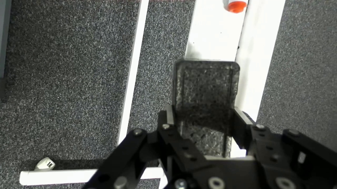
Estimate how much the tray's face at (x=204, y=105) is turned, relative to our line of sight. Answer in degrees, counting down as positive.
10

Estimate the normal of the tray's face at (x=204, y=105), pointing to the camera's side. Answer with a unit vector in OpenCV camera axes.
[0.04, 0.11, -0.99]

